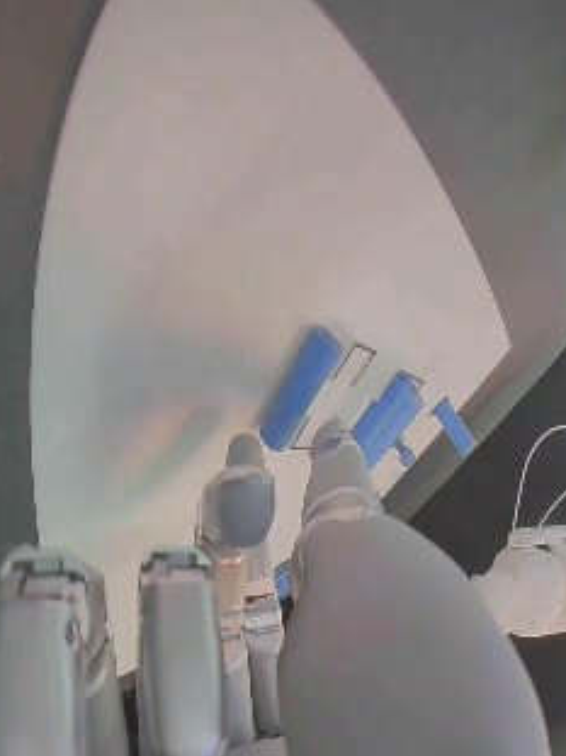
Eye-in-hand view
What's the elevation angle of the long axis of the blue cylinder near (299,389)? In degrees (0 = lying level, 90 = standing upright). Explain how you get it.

Ends: upper (331,333); lower (269,446)
Axis, lower to upper (right, down, forward): x=0.50, y=-0.79, z=-0.34
Up: x=0.53, y=0.62, z=-0.58
Result: 2 degrees

